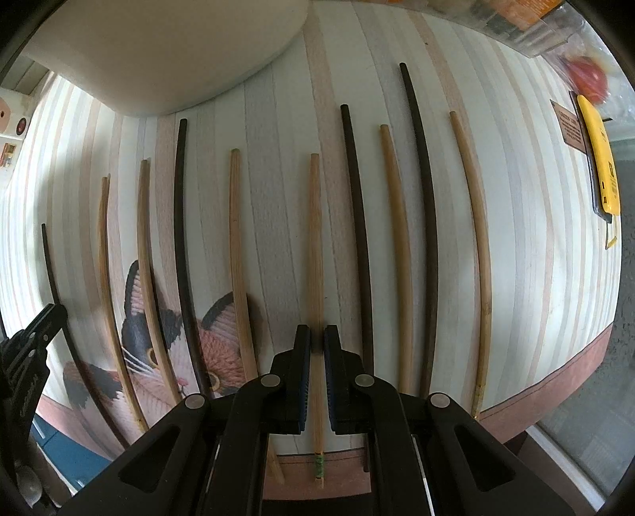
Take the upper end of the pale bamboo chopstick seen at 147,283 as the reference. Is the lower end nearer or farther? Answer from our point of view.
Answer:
Farther.
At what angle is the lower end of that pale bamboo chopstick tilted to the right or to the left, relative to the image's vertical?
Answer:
7° right.
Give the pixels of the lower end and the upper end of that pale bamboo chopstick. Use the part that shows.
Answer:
177,404 and 146,159
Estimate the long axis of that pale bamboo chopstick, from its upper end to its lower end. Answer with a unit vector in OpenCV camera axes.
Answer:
(0.03, 1.00, 0.09)
